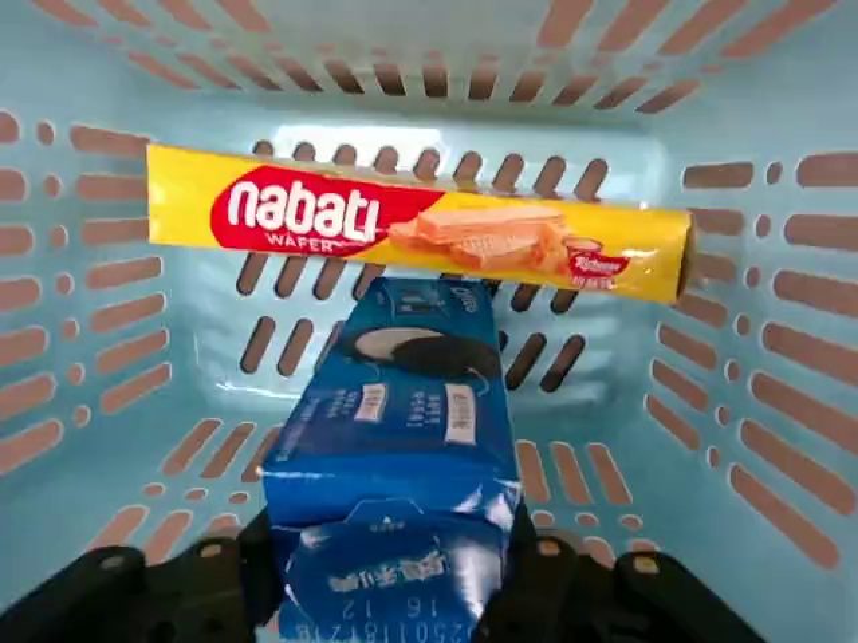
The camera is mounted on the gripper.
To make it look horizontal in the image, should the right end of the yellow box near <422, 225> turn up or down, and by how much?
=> Turn it 8 degrees up
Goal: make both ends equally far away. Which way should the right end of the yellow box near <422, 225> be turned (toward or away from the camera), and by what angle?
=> Turn it 5 degrees away from the camera
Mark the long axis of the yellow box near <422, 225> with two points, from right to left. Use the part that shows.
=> <687, 264> and <147, 186>
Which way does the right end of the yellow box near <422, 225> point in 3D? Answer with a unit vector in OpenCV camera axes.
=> (0.99, 0.15, -0.03)
